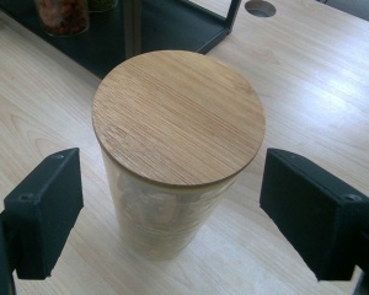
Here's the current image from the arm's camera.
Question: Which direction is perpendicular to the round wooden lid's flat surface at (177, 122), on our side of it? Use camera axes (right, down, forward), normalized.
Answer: x=0.15, y=-0.53, z=-0.83

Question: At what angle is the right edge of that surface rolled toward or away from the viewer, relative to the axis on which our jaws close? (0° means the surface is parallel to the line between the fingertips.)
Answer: away by 2 degrees

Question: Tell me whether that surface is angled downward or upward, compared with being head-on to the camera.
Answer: up

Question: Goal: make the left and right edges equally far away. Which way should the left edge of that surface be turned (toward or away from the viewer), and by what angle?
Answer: turn it away from the viewer by 9 degrees

